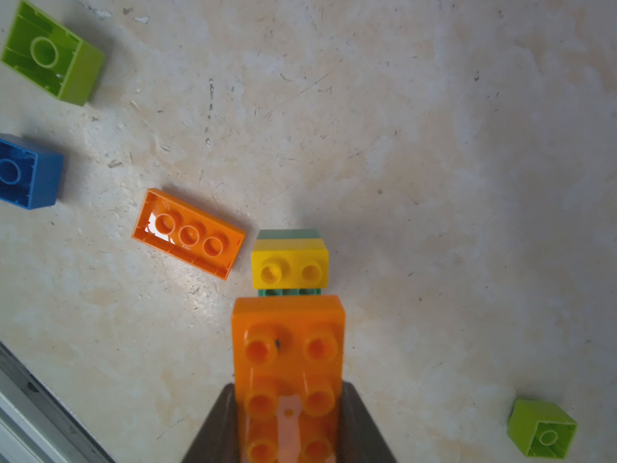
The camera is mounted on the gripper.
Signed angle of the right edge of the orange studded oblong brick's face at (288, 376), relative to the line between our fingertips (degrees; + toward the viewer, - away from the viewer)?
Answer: -3
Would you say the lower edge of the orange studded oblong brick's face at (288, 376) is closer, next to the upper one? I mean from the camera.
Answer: no
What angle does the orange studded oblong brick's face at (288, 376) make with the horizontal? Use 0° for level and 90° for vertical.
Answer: 6 deg
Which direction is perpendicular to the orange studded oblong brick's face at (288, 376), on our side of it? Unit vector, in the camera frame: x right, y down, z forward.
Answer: x=0.12, y=0.13, z=-0.98
